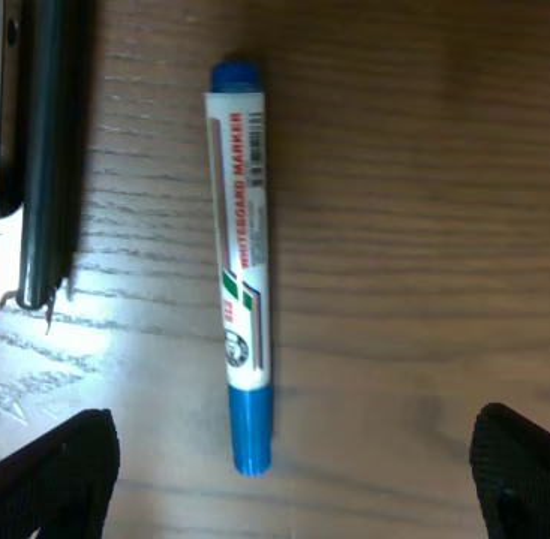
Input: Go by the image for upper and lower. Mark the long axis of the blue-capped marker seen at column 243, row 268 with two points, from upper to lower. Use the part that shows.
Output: column 234, row 62 and column 253, row 475
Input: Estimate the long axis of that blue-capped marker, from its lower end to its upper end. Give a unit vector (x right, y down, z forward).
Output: x=-0.02, y=-0.92, z=-0.38
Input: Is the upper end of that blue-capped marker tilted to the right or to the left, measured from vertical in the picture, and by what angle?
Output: 3° to the left
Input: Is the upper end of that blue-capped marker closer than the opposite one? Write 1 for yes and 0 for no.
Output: 1
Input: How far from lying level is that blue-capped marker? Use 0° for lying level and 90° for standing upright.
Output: 1°
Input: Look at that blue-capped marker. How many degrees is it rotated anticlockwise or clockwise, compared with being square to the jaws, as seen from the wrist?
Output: 0°
